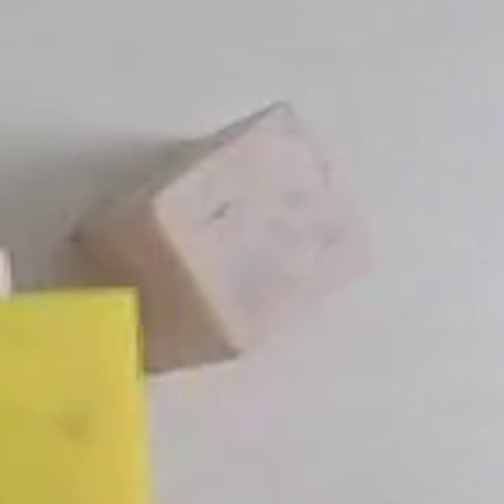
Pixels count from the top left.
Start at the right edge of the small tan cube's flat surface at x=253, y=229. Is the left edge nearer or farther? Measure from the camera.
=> nearer
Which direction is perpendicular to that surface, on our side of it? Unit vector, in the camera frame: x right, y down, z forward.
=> [0.48, -0.18, -0.86]
